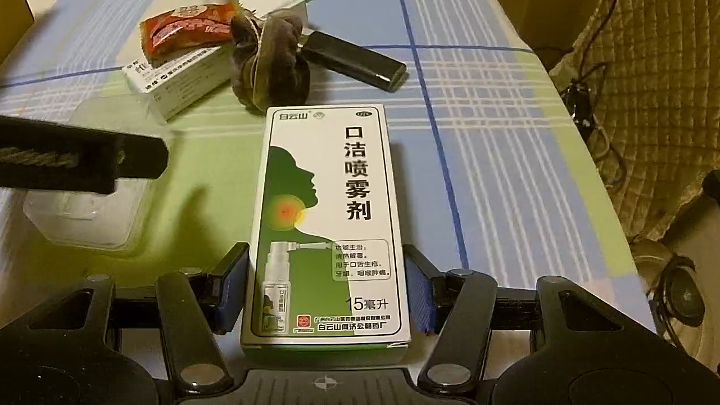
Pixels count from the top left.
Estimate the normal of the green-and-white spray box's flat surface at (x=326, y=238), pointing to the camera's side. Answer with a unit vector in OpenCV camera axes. x=0.02, y=-0.59, z=-0.81
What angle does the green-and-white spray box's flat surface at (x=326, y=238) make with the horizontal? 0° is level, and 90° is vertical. 3 degrees
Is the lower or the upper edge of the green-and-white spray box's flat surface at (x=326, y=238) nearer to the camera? lower
